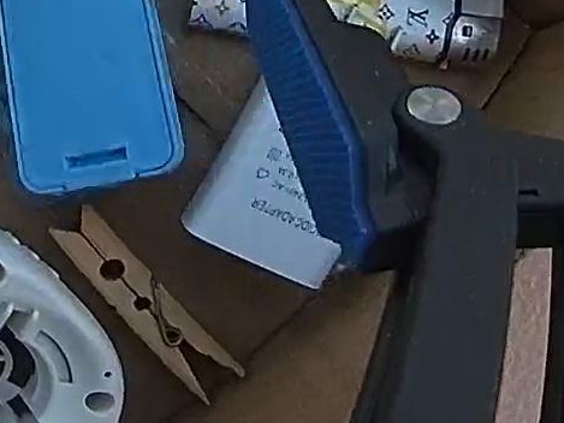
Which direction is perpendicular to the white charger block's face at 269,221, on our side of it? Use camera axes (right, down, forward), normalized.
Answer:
(0.21, 0.17, -0.96)
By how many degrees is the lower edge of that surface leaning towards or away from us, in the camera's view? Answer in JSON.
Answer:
{"direction": "away", "degrees": 11}
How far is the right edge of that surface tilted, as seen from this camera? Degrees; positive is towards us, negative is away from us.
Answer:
-12
